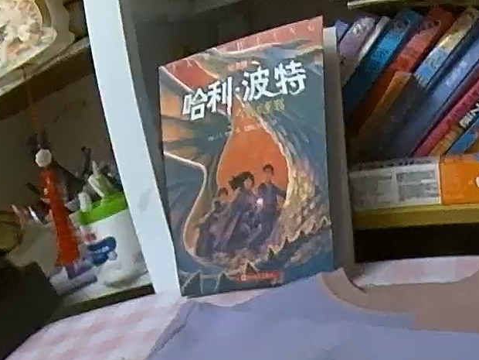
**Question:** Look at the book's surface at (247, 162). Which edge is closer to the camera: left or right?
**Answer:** right

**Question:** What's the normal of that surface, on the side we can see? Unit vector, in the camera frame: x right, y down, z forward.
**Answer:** [-0.57, 0.03, -0.82]

